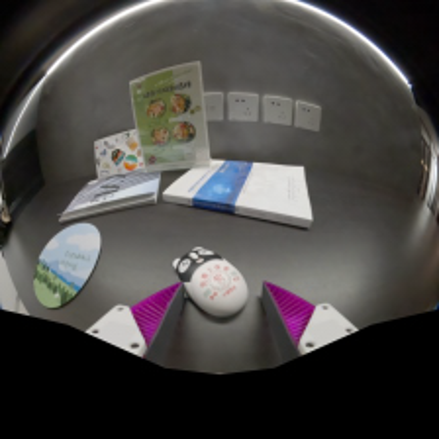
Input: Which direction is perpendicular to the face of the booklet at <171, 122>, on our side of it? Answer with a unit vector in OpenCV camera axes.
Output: [-0.11, 0.60, -0.80]
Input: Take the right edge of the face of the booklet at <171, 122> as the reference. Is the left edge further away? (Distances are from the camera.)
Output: yes
